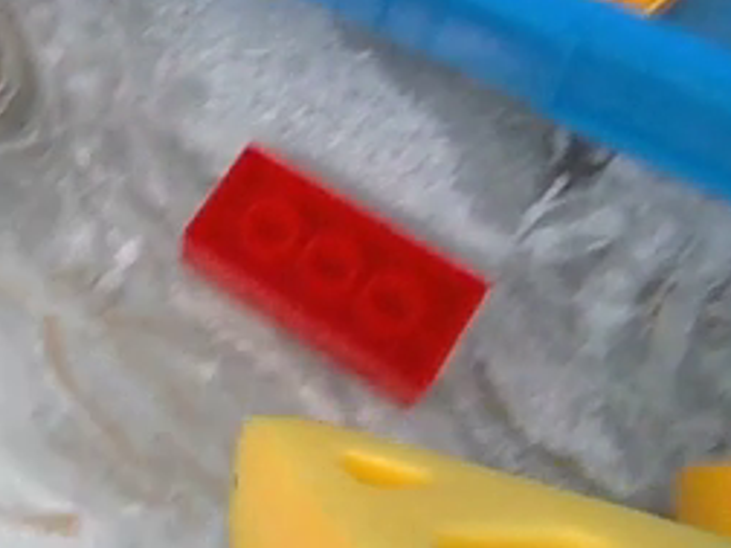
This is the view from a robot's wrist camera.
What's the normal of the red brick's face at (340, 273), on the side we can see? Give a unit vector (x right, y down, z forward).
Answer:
(0.12, -0.33, -0.94)
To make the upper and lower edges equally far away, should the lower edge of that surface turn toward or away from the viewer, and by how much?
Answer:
Turn it away from the viewer by 19°
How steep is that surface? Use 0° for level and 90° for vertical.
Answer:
3°
